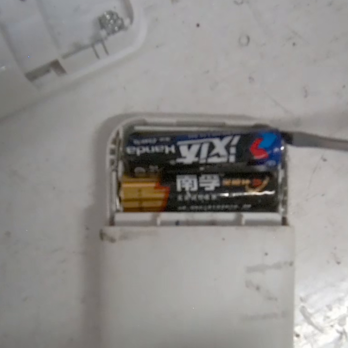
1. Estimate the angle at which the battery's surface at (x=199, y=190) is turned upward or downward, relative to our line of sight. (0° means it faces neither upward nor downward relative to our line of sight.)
6° up.
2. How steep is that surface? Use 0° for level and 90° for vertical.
1°.
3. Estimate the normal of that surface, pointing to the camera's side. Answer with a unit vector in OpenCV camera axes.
[-0.01, -0.15, -0.99]
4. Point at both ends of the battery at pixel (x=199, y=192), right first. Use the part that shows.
(x=279, y=190) and (x=119, y=194)
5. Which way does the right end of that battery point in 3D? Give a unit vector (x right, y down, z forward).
[1.00, -0.02, -0.01]
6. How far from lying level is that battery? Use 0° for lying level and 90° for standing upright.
0°.
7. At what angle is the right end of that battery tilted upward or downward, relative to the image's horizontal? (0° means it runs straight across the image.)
1° up.
